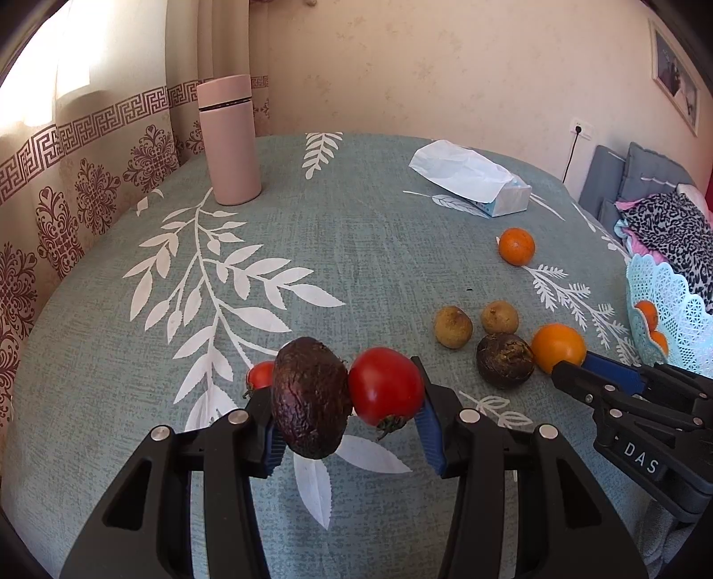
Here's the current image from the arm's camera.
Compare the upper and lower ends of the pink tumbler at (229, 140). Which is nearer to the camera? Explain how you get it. Ends: lower (239, 203); upper (223, 77)
Axis, upper to lower (right, down, forward): x=-0.06, y=0.70, z=0.71
Result: upper
